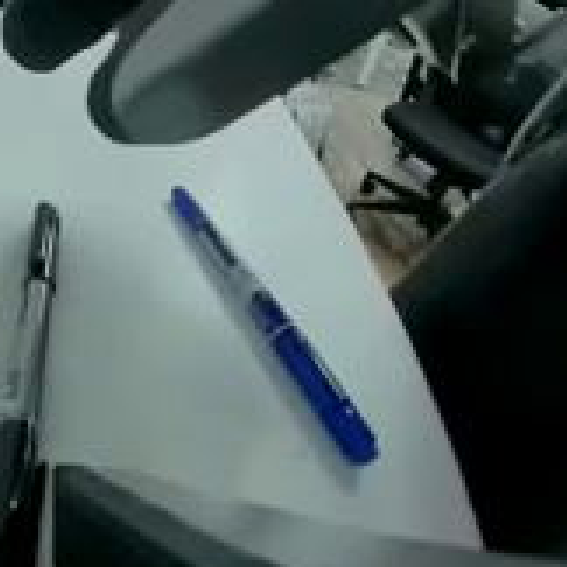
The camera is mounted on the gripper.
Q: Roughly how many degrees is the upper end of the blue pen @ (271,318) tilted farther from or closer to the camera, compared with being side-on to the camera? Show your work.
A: Ends: upper (173,190); lower (369,462)
Axis, lower to upper (right, down, forward): [-0.52, -0.64, 0.56]
Result: 35 degrees farther
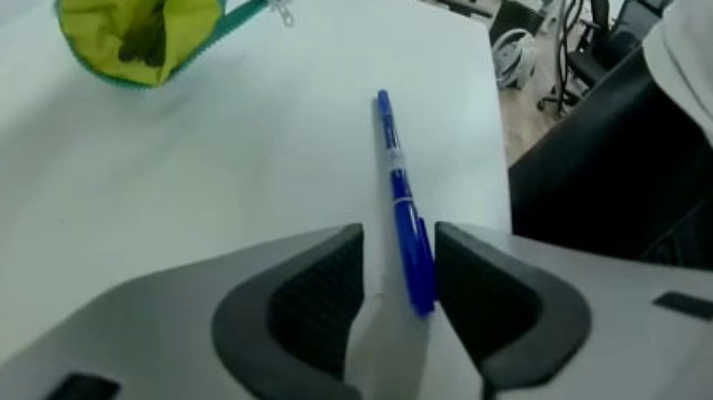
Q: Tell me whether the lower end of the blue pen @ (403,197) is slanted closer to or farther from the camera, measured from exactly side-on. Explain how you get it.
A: Ends: lower (429,315); upper (380,90)
Axis, upper to lower (right, down, forward): [0.08, 0.88, -0.47]
Result: closer
